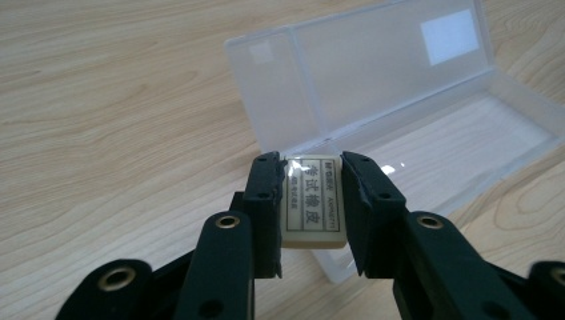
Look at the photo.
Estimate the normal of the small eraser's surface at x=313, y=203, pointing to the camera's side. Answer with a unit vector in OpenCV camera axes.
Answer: x=-0.01, y=-0.59, z=-0.81
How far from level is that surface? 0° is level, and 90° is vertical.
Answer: 3 deg
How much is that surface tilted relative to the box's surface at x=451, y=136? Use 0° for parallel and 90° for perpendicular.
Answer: 3 deg
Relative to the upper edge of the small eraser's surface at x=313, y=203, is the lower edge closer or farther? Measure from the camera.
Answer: Closer
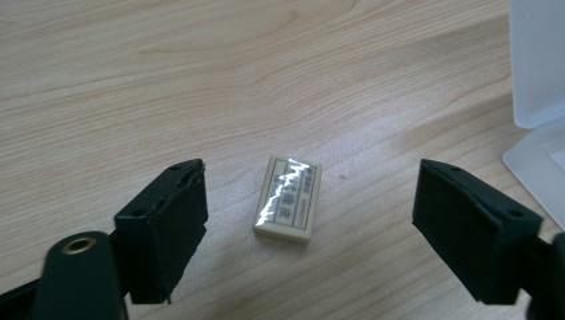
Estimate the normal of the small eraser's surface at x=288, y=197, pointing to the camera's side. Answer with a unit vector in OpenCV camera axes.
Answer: x=0.02, y=-0.46, z=-0.89
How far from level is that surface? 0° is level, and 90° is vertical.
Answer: 0 deg
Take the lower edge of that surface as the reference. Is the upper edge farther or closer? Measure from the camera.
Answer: Farther
